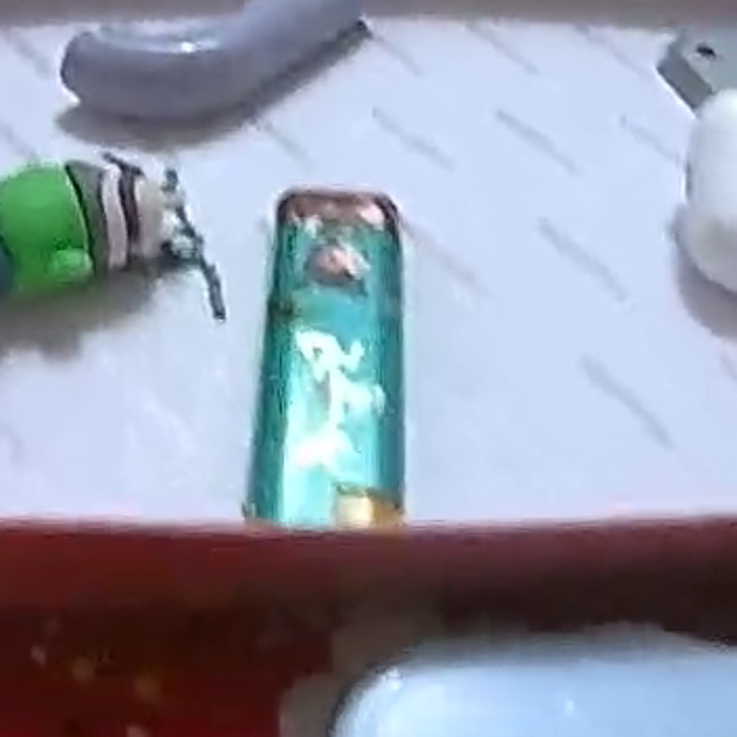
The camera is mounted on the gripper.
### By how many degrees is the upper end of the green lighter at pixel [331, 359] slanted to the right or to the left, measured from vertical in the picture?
To the right by 1°

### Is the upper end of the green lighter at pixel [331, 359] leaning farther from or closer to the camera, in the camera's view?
Farther from the camera

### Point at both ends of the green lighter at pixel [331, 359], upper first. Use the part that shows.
[335, 190] and [326, 527]

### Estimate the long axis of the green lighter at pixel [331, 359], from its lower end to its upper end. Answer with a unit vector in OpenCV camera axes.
(0.00, -0.76, 0.65)

